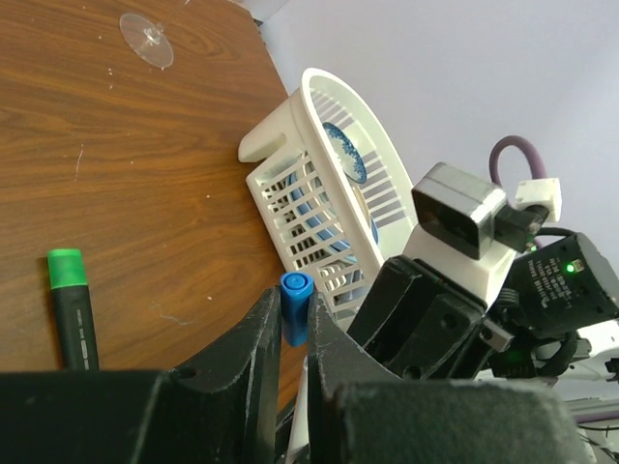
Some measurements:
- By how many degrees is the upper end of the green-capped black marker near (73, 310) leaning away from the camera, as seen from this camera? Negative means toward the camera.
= 7
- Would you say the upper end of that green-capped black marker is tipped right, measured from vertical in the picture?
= no
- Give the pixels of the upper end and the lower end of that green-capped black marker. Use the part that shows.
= (62, 248) and (84, 374)
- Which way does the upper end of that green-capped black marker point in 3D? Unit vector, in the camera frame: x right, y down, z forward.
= (-0.27, -0.95, 0.18)
